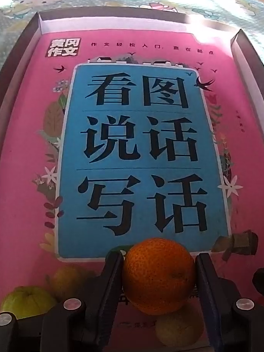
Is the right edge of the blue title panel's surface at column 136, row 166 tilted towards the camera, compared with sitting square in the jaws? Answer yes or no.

No.

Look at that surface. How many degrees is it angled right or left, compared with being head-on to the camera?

6° right.

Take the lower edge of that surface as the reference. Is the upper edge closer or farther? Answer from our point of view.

Farther.

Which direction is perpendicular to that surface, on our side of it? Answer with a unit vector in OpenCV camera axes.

[0.07, -0.41, -0.91]

